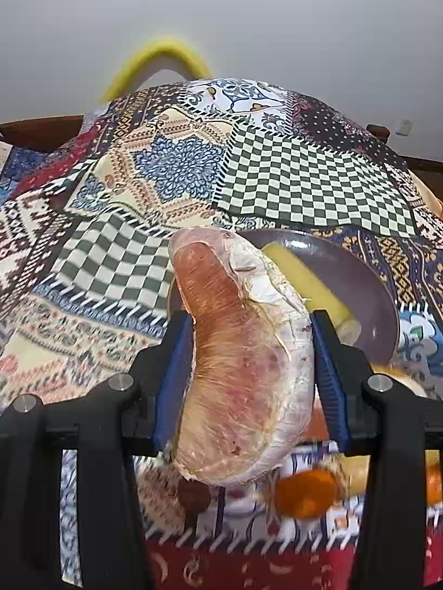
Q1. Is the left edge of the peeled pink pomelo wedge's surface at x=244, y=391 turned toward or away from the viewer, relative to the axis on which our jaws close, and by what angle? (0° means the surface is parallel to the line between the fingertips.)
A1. away from the viewer by 30 degrees

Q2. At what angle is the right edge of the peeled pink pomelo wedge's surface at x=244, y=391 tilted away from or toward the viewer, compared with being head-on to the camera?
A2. toward the viewer by 30 degrees

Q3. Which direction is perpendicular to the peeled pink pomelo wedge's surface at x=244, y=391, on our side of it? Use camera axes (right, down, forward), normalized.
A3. x=-0.56, y=-0.27, z=-0.79

